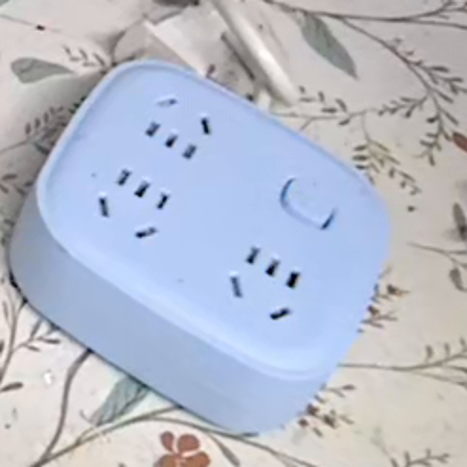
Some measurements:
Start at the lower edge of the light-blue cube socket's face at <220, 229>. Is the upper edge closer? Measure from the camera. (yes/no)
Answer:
No.
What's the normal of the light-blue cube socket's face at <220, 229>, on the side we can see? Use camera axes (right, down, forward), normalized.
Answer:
[0.42, -0.63, -0.65]
